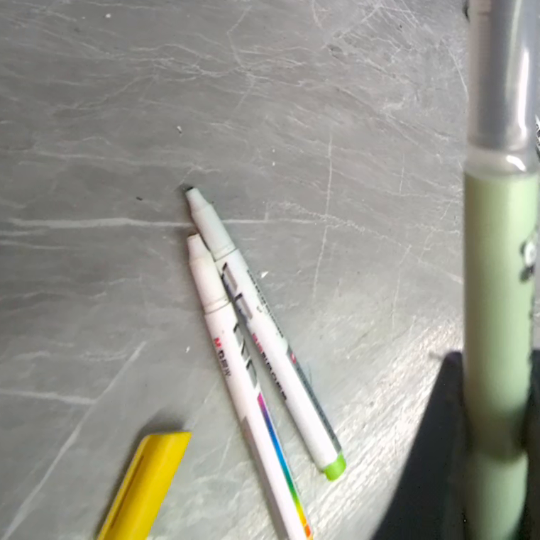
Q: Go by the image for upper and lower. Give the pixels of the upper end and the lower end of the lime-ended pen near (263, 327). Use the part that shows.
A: (191, 187) and (339, 476)
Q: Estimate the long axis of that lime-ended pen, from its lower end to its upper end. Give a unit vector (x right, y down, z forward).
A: (-0.48, -0.87, -0.10)
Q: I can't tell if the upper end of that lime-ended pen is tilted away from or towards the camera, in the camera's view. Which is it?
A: towards
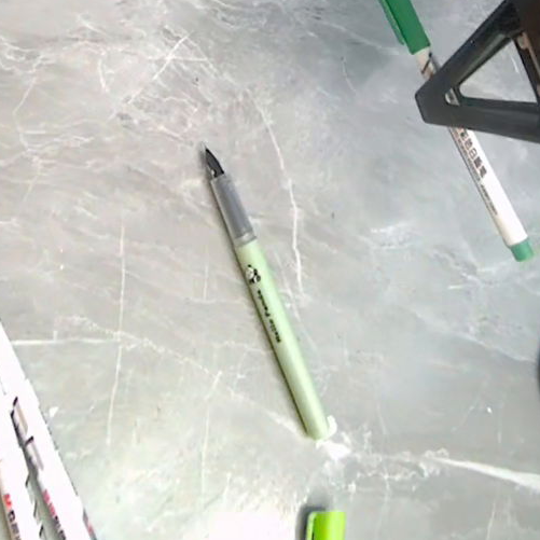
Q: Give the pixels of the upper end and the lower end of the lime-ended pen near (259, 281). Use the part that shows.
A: (206, 145) and (321, 439)
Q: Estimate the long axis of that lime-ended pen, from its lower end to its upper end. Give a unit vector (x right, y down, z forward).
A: (-0.41, -0.90, -0.13)
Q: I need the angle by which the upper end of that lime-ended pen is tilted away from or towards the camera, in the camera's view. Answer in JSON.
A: {"direction": "towards", "degrees": 8}
